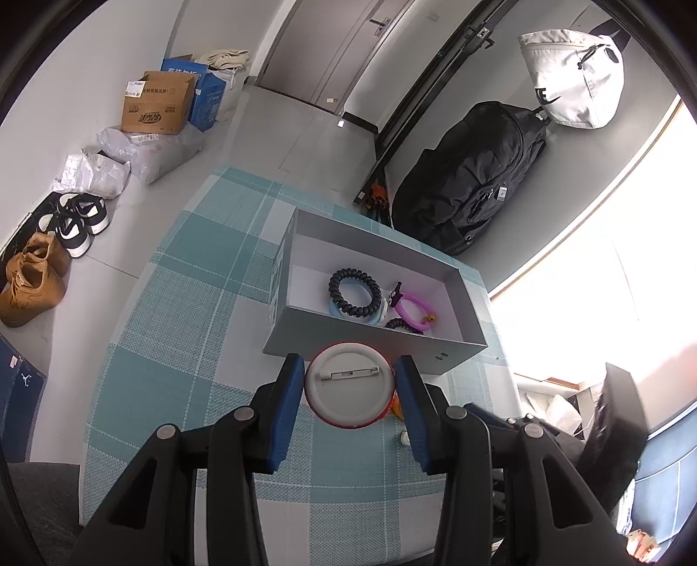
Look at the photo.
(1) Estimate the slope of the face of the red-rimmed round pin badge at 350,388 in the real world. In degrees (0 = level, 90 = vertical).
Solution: 29°
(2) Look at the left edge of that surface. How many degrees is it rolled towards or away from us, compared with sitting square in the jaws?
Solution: away by 2°
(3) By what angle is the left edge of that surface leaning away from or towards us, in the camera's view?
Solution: 0°
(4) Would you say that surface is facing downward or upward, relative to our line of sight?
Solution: up
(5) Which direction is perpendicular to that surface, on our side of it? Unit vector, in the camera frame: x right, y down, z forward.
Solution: [-0.02, -0.59, -0.81]
